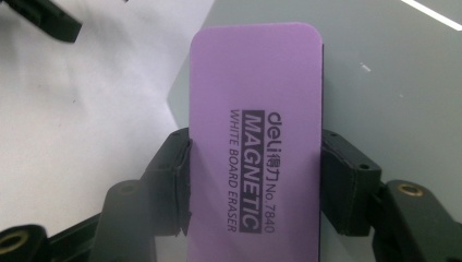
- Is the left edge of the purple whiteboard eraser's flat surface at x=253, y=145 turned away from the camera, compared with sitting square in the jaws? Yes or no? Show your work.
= Normal (right, down, forward): (-0.15, 0.02, -0.99)
Line between the fingertips: (1.00, 0.01, 0.01)
Result: Yes
